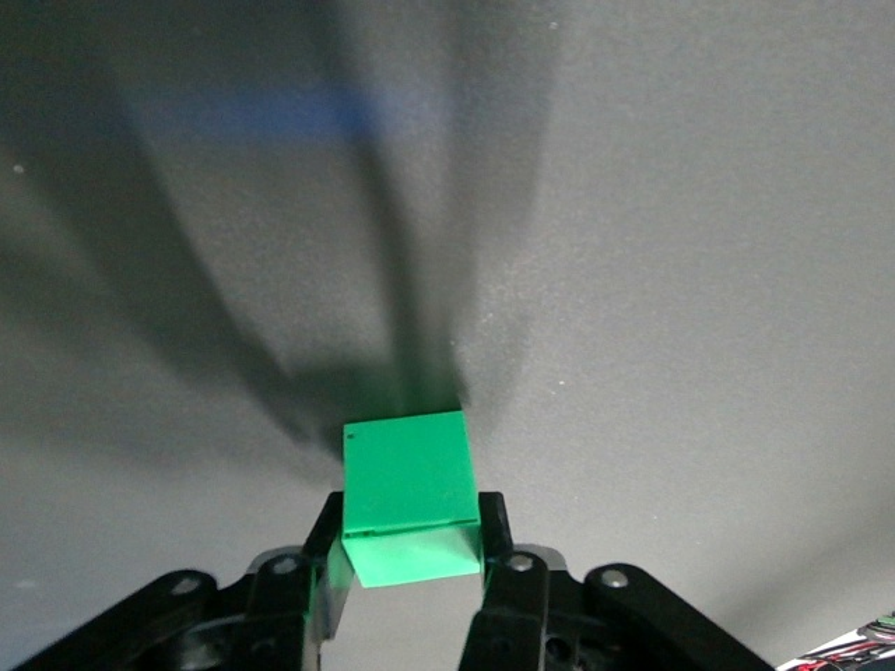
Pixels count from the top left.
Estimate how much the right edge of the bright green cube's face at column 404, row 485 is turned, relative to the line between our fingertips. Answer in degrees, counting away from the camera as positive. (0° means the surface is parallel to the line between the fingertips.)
-1
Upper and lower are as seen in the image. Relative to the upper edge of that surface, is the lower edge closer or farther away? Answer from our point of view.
closer
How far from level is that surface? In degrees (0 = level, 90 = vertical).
89°
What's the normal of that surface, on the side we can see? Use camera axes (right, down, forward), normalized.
(-0.04, -0.69, -0.72)
